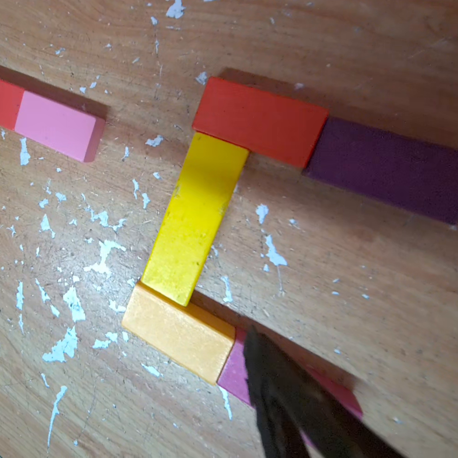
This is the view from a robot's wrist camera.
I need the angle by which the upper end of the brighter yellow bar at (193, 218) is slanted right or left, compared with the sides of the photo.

Right by 19°.

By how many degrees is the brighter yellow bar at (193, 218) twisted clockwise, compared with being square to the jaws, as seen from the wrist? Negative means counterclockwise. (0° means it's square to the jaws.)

18

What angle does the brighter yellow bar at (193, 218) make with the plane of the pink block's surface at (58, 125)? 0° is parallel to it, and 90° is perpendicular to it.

2°.

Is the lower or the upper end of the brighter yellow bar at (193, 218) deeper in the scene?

Lower.

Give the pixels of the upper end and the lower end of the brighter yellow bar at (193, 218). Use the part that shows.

(221, 140) and (166, 297)

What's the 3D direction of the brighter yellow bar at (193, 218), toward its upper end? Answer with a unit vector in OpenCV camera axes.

(0.36, -0.92, -0.17)

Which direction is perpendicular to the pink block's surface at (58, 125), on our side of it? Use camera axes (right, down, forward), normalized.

(-0.05, 0.20, -0.98)

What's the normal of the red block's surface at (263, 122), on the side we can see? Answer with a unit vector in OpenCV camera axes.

(-0.03, 0.17, -0.99)

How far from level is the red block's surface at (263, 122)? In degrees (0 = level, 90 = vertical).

0°.

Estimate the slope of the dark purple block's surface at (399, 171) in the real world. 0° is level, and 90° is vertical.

2°.

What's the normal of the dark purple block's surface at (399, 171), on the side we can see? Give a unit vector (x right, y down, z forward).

(-0.03, 0.20, -0.98)

